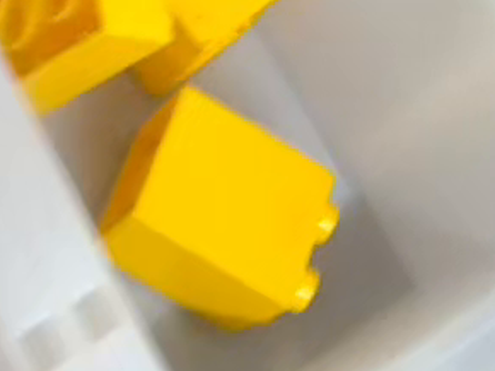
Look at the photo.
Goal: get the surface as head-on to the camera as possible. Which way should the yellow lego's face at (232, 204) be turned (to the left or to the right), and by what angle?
Turn it left by 23°.
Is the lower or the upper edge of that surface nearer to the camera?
Lower.
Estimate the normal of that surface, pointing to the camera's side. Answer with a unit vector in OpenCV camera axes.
(0.39, -0.25, -0.89)
